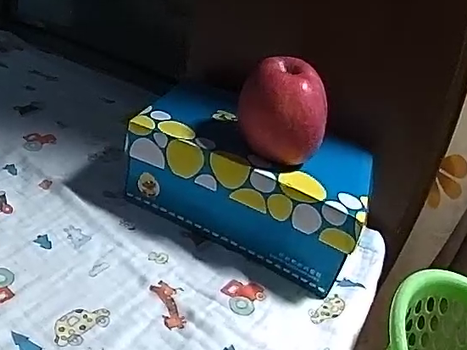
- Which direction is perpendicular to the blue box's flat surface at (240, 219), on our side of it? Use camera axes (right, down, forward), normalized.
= x=-0.34, y=0.49, z=-0.80
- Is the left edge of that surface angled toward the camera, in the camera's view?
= No.
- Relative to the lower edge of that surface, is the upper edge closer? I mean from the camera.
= Yes.
